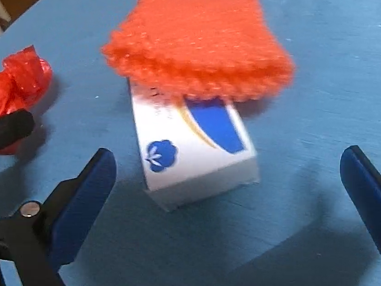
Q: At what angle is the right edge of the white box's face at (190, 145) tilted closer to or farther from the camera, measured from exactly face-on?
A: closer by 14 degrees
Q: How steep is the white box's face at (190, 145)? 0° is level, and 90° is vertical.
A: 2 degrees
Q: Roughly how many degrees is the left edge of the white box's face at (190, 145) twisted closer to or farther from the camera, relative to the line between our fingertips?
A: farther by 6 degrees
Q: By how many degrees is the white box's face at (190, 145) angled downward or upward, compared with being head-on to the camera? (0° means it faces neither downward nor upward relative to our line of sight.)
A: up by 29 degrees
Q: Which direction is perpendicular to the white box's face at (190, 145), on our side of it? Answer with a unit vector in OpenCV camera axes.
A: [-0.21, -0.48, -0.85]
